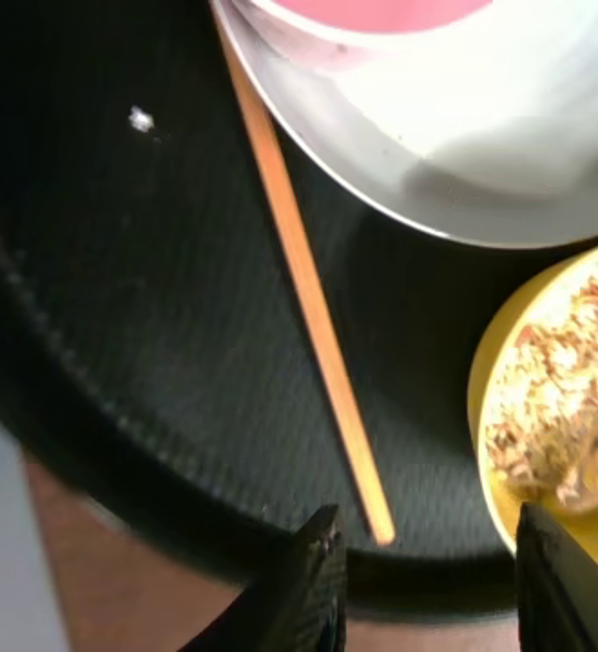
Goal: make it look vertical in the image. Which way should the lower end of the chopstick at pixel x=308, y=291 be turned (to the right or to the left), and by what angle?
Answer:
Turn it 17 degrees left.
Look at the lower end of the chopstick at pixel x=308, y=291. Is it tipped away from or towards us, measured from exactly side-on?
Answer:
Away.
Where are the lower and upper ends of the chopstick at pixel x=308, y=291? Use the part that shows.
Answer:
x=387, y=545 and x=223, y=10
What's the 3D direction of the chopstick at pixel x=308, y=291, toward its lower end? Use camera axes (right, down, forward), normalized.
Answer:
[0.29, 0.94, 0.18]
